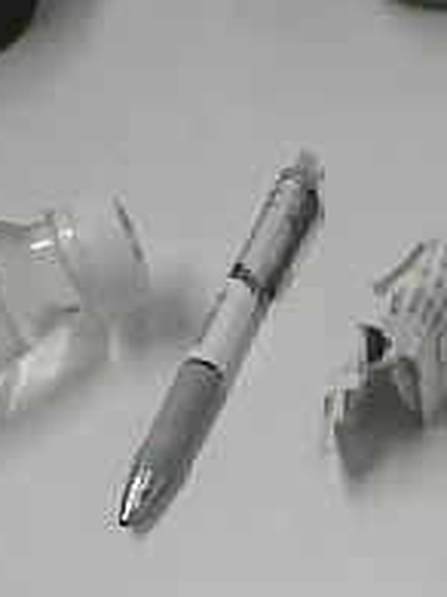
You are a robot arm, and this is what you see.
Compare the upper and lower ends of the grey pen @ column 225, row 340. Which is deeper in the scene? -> The upper end.
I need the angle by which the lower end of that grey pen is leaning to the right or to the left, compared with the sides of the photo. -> 27° to the left.
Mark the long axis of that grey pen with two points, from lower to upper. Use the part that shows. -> column 129, row 528 and column 317, row 156
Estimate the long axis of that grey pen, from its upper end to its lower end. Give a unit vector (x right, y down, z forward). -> x=-0.37, y=0.74, z=-0.56
